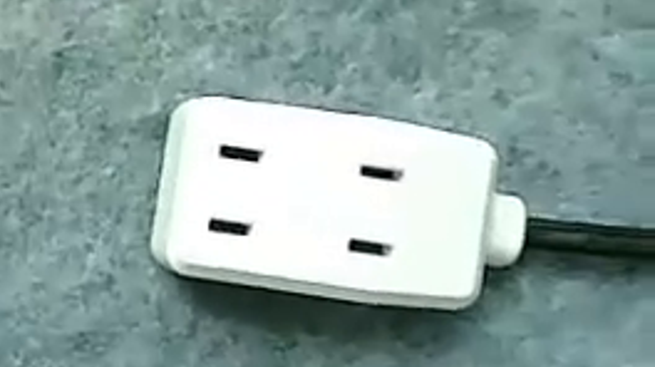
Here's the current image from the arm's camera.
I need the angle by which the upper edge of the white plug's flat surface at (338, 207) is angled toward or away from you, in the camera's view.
away from me by 3°

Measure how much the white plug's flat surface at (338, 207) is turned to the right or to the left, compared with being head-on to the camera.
to the right by 14°

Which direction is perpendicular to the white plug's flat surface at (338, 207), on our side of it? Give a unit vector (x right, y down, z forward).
[0.23, -0.07, -0.97]

